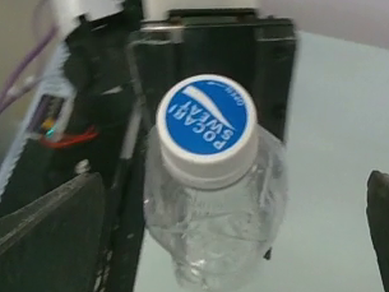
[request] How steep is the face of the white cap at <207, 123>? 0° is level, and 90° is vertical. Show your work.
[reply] Normal (right, down, forward): (-0.11, -0.41, -0.91)
Up: (0.14, -0.62, -0.77)
Result: 20°
